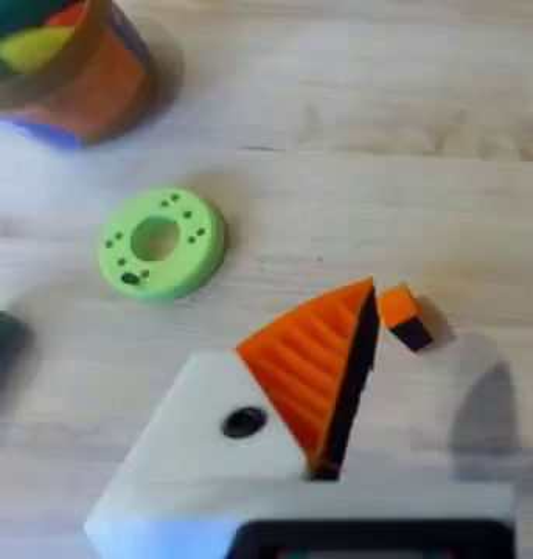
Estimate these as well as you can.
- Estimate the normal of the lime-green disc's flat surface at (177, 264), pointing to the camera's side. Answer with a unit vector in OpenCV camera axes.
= [-0.40, -0.29, -0.87]
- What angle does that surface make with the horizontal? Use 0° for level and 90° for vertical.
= 1°
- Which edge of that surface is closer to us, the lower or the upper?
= lower
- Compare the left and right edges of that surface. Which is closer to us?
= right
